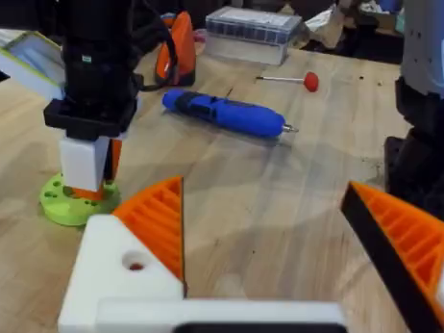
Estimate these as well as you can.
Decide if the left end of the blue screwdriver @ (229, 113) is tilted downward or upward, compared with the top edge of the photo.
Up.
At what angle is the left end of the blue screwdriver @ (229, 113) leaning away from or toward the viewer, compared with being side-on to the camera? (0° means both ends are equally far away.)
Away by 19 degrees.
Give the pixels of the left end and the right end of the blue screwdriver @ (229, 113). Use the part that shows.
(163, 94) and (297, 132)
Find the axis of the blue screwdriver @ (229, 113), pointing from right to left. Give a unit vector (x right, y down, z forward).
x=-0.90, y=-0.32, z=0.29
